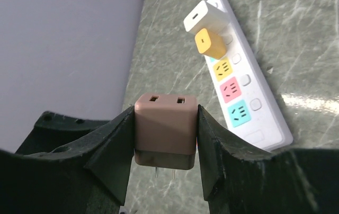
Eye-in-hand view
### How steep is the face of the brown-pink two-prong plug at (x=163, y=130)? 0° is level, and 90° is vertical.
53 deg.

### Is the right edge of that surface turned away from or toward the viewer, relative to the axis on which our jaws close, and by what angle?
4 deg toward the viewer.

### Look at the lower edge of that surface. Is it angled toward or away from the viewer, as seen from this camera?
Away from the viewer.

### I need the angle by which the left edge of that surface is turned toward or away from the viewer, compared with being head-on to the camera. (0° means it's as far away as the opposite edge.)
8 deg away from the viewer.

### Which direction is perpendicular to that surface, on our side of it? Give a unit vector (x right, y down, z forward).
[-0.09, 0.32, -0.94]

